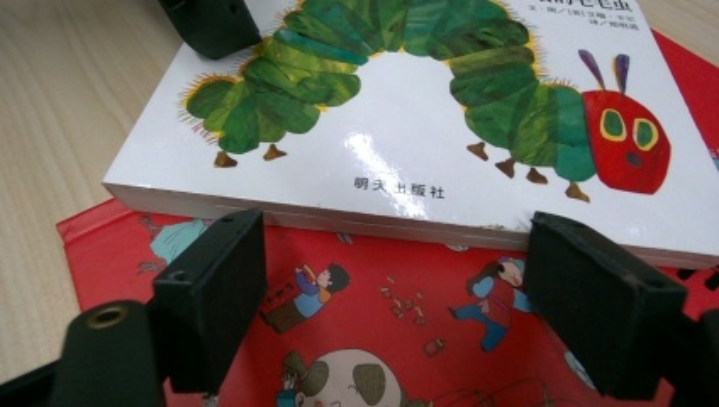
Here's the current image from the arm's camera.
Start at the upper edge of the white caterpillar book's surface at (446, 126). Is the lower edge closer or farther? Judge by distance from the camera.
Closer
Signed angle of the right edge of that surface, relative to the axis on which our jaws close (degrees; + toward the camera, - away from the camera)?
-1
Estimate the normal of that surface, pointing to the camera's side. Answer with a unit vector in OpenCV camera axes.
[0.03, -0.49, -0.87]
